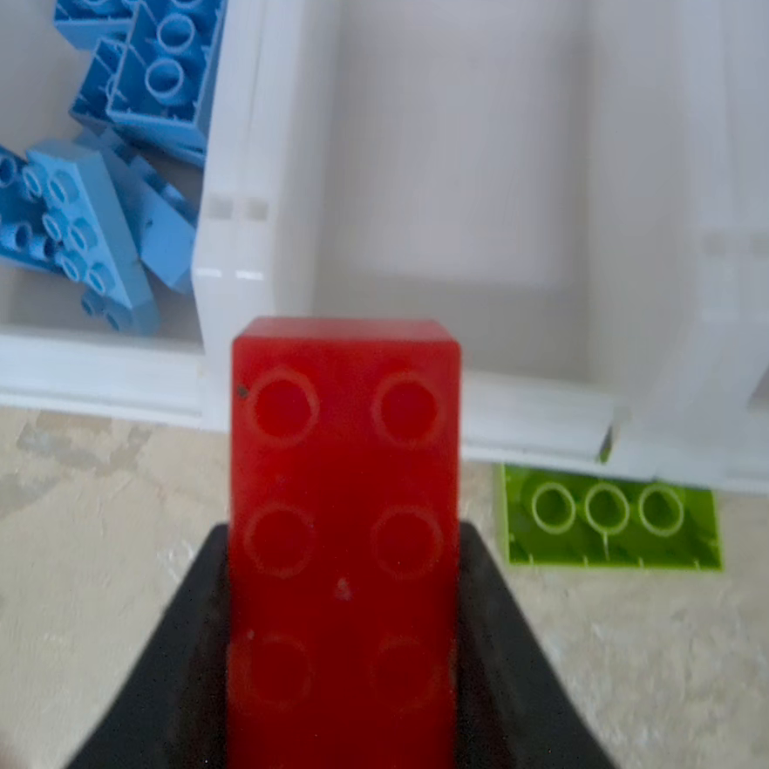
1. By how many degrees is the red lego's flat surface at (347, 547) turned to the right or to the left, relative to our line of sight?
0 degrees.
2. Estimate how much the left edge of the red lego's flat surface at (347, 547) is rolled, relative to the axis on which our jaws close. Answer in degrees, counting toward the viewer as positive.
-2
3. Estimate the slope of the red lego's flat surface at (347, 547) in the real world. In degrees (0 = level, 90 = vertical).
10 degrees.
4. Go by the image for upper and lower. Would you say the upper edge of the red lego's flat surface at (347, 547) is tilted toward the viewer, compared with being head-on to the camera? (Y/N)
Y
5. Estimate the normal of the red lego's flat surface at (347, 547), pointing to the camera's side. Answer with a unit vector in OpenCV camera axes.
[0.06, 0.16, -0.99]
